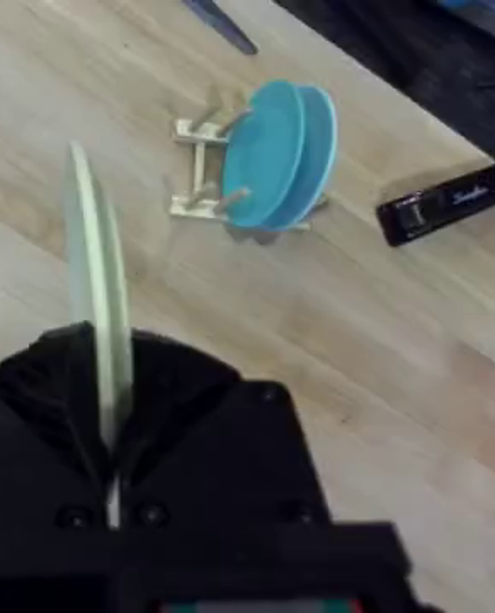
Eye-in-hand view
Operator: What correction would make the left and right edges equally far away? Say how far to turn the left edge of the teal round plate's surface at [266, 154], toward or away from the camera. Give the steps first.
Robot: Normal (right, down, forward): (-0.84, -0.13, -0.52)
Result: Turn it 59 degrees toward the camera.
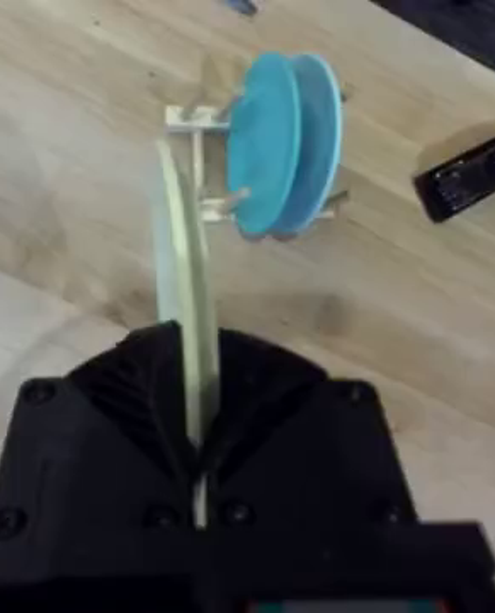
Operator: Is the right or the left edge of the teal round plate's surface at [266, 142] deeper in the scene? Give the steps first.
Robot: Normal (right, down, forward): (-0.92, 0.00, -0.40)
Result: Left.
